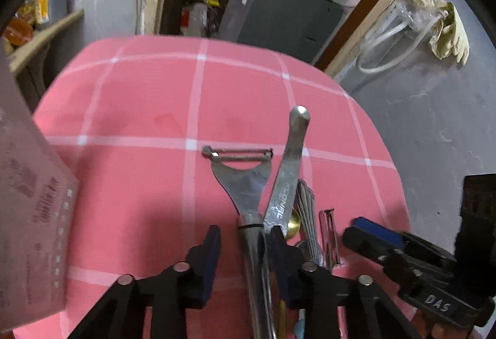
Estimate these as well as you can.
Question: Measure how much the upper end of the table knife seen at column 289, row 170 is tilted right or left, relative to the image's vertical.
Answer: 14° right

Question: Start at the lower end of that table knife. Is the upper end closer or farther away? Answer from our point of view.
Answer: Farther away

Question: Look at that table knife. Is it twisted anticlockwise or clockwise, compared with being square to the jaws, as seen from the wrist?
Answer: Clockwise

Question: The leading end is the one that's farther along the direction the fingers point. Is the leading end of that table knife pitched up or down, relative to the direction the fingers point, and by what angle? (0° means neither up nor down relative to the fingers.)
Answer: 51° up

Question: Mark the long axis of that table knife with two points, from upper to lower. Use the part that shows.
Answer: column 303, row 106 and column 271, row 233

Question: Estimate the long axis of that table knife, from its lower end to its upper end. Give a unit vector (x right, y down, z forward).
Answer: (0.31, -0.84, 0.45)

